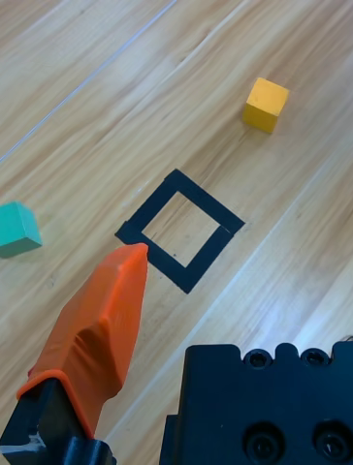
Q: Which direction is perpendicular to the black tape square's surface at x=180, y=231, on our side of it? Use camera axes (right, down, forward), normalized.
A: (-0.06, -0.24, -0.97)
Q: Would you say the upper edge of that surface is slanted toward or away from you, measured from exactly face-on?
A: Away
